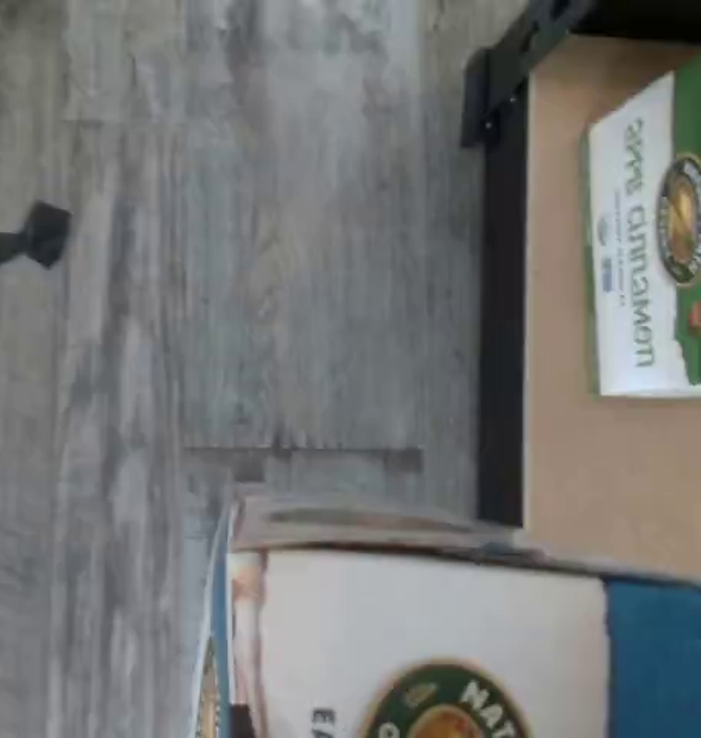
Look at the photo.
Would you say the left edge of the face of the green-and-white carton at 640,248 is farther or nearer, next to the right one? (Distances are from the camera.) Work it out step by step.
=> Normal (right, down, forward): (-0.98, 0.02, -0.21)
Result: farther
